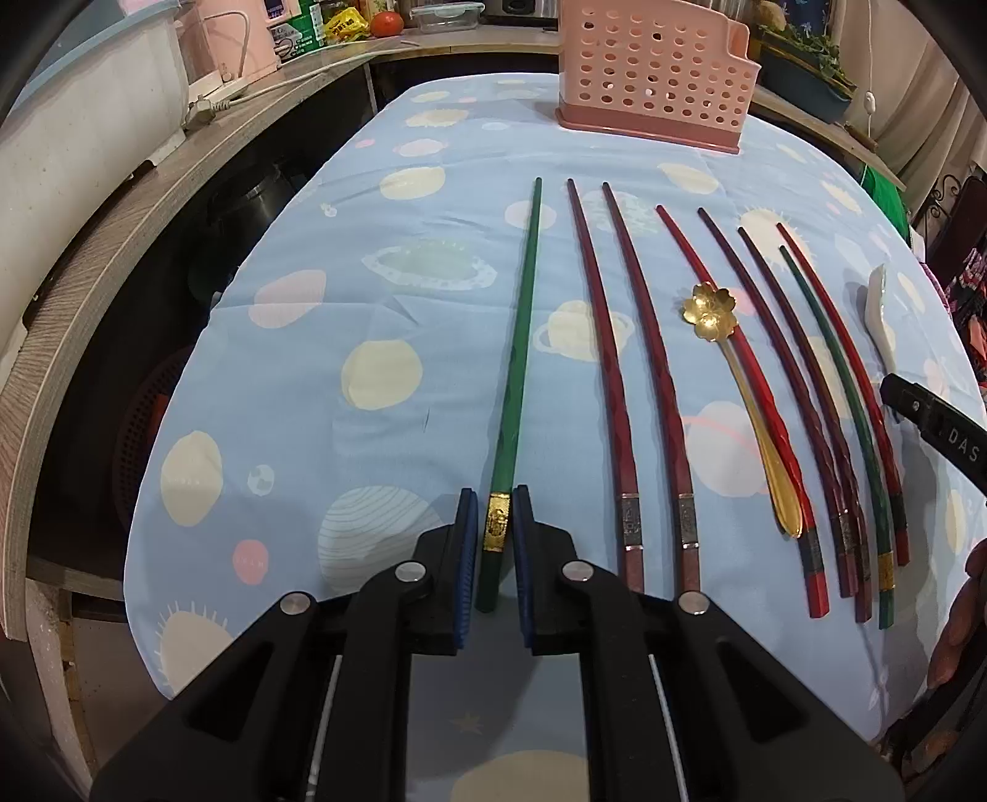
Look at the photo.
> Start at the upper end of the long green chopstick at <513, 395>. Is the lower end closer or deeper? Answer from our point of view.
Closer.
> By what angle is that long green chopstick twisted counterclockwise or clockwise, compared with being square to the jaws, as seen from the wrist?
Clockwise by 10 deg.
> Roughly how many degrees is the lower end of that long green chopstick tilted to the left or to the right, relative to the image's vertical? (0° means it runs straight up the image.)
To the left by 7 deg.
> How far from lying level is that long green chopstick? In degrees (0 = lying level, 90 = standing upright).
1 deg.
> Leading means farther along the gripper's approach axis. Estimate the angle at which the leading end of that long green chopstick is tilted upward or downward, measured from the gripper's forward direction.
Upward by 47 deg.
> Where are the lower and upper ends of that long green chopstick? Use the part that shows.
<484, 612> and <538, 177>
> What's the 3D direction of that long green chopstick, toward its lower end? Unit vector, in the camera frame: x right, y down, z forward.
x=-0.13, y=0.88, z=-0.46
